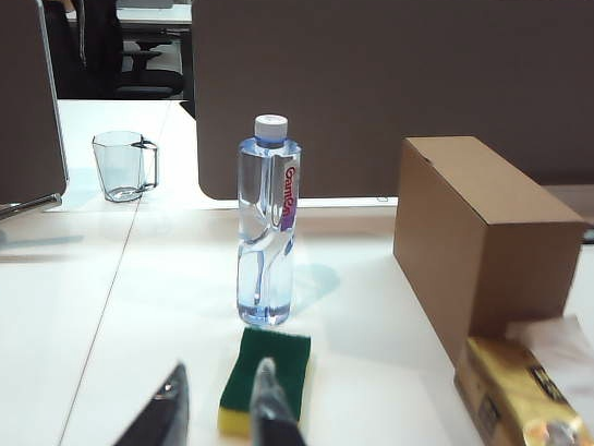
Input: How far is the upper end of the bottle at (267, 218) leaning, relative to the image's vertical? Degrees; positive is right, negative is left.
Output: 3
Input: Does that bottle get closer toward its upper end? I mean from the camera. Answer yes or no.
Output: Yes
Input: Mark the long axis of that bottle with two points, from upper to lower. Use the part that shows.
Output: (272, 115) and (262, 324)
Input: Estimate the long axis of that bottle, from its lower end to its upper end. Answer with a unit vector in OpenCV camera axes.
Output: (0.07, -0.89, -0.45)
